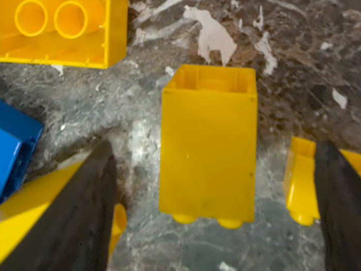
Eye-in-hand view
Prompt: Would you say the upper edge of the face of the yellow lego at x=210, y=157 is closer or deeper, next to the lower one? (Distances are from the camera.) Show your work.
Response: Normal (right, down, forward): [-0.19, 0.41, -0.89]
Result: Closer.

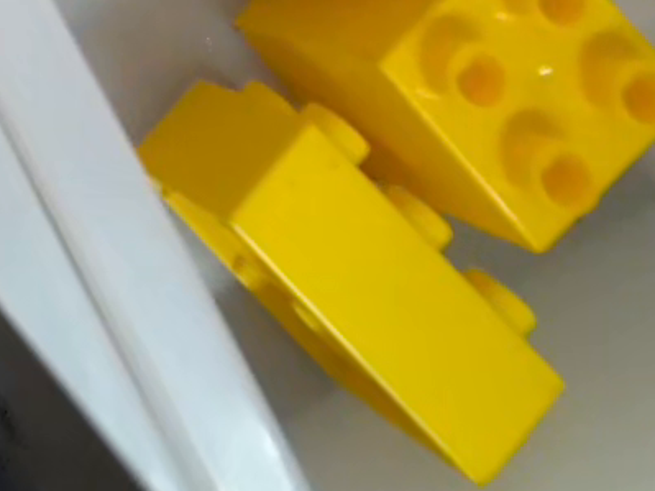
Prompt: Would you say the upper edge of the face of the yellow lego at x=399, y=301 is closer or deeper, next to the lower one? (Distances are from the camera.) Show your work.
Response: Normal (right, down, forward): [0.51, 0.25, -0.82]
Result: Closer.

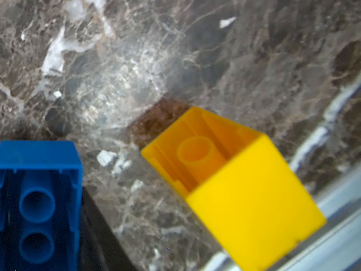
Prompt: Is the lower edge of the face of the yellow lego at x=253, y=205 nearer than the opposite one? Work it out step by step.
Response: Normal (right, down, forward): [0.52, 0.35, -0.78]
Result: No.

